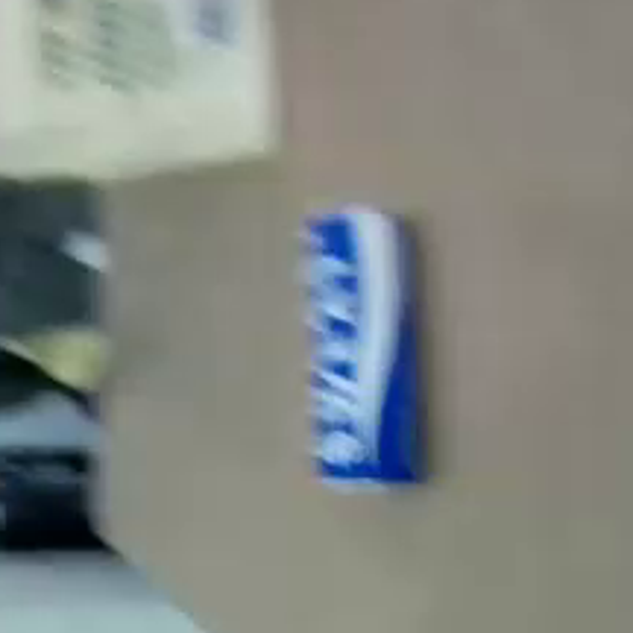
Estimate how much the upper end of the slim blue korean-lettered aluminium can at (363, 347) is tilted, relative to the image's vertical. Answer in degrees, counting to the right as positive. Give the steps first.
Ends: upper (353, 209); lower (367, 485)
Result: -3

